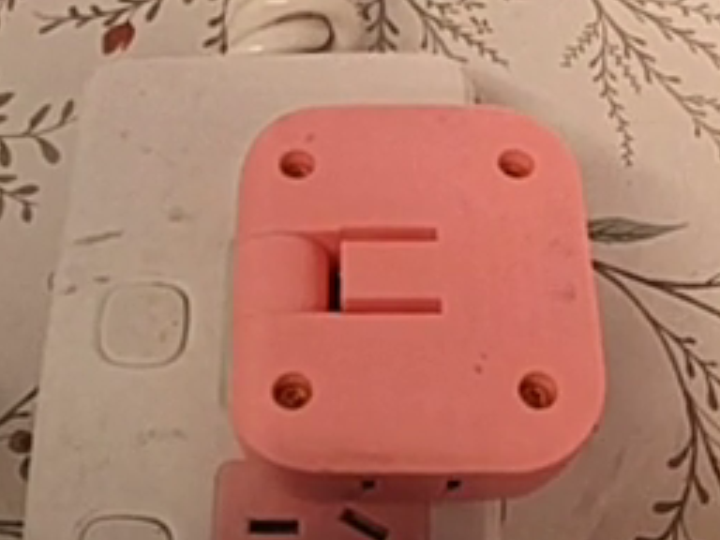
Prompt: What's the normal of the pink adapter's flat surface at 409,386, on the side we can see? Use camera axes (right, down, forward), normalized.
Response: [-0.01, -0.48, -0.88]

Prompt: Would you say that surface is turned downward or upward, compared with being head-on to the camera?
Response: Up

